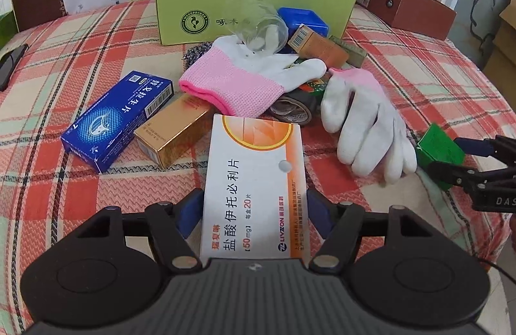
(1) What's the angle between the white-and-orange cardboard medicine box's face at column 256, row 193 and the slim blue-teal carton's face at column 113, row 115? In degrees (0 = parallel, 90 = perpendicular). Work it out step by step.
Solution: Normal (right, down, forward): x=0.17, y=-0.41, z=-0.90
Other normal: x=0.12, y=-0.57, z=-0.81
Result: 11°
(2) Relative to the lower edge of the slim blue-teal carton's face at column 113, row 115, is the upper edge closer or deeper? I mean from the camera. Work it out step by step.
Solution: Normal (right, down, forward): x=0.12, y=-0.57, z=-0.81
Result: Deeper
